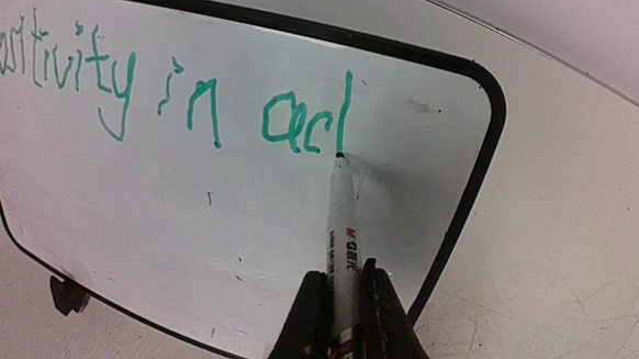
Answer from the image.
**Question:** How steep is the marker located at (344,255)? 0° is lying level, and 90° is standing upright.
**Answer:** 28 degrees.

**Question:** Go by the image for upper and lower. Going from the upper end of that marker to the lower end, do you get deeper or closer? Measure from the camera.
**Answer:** Closer.

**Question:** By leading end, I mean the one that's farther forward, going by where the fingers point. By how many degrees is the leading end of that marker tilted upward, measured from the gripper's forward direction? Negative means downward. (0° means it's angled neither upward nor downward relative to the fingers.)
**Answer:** -5

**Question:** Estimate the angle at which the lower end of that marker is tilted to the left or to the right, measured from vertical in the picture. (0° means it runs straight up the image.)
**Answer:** To the right by 2 degrees.

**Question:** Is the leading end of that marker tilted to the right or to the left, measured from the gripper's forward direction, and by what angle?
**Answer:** To the left by 1 degree.

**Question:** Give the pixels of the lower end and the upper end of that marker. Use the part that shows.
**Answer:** (348,358) and (340,153)

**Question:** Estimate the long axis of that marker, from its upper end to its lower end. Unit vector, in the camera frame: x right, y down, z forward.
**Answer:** x=-0.03, y=0.55, z=-0.83

